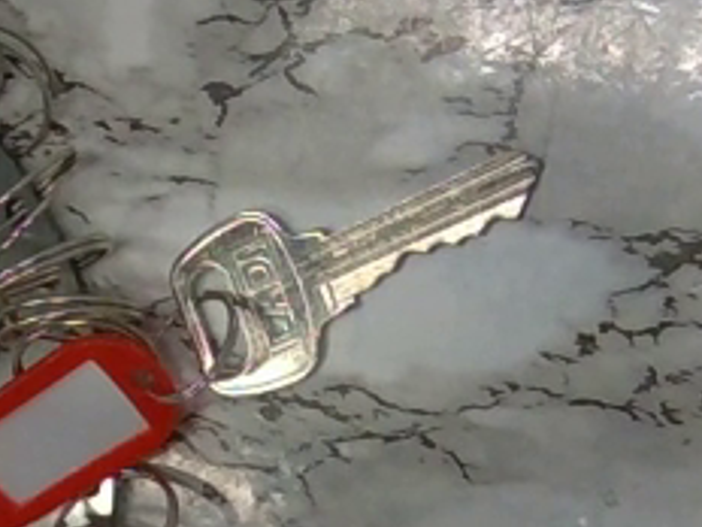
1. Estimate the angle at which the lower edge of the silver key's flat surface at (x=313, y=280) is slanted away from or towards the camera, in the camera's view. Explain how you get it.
Normal (right, down, forward): [-0.39, 0.04, -0.92]
Result: Away from the camera by 3 degrees.
